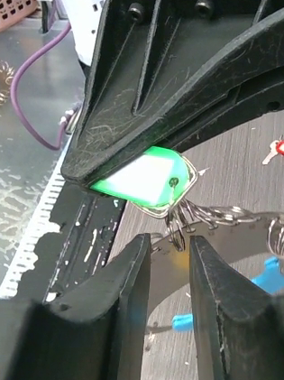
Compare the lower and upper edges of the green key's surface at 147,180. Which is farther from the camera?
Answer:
Upper.
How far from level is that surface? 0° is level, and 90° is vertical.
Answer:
20 degrees.
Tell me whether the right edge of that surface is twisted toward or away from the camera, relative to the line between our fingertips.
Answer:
Toward.
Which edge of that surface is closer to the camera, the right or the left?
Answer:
Right.
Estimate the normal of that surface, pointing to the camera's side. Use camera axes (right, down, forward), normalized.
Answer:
(-0.42, -0.34, -0.84)
